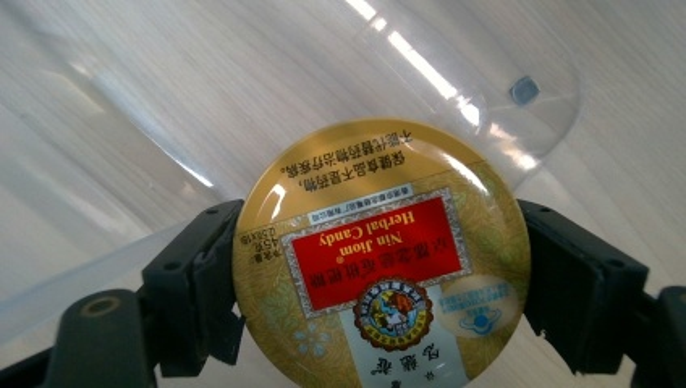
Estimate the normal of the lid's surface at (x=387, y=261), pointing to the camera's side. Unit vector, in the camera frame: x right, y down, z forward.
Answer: (-0.01, 0.04, -1.00)
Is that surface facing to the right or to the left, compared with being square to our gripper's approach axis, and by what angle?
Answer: left by 1 degree
